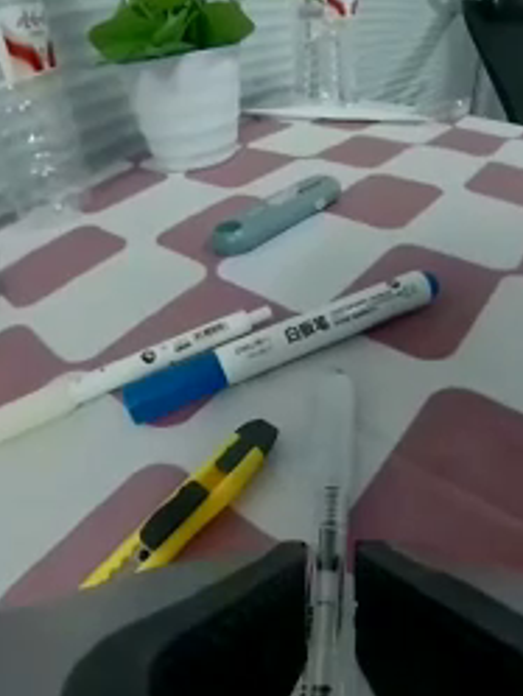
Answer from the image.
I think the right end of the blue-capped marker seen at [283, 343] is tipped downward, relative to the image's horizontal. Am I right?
No

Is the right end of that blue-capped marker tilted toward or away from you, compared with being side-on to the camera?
Away from me

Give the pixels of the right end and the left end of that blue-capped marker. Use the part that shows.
[436, 281] and [126, 407]

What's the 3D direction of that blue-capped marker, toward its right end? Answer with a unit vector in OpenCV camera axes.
x=0.91, y=-0.37, z=0.18

